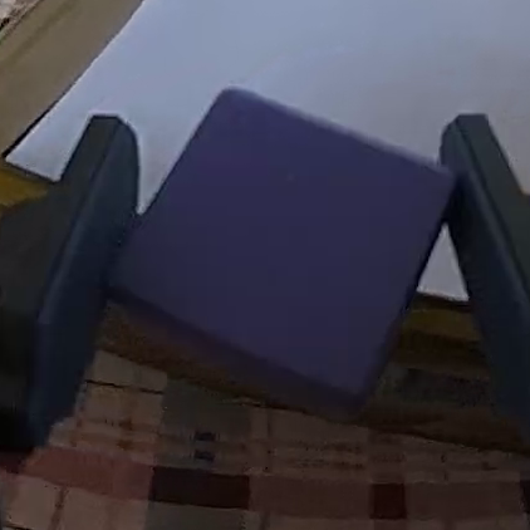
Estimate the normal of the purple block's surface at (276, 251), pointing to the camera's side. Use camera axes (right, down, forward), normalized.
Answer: (-0.07, -0.33, -0.94)
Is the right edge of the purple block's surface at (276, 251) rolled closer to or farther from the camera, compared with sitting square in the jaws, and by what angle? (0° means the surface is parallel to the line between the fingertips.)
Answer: 3° closer to the camera.
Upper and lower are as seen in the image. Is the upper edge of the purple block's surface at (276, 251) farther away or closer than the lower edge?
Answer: Farther away.
